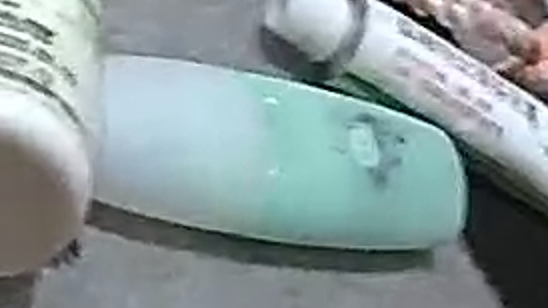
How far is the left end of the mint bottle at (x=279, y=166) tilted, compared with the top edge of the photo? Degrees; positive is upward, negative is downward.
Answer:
13
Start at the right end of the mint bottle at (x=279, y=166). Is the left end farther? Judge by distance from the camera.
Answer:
Nope.
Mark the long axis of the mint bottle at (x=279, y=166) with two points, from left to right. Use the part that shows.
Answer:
(x=87, y=122) and (x=468, y=209)
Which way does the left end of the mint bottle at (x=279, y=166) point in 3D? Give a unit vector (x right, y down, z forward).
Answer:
[-0.78, -0.18, -0.59]
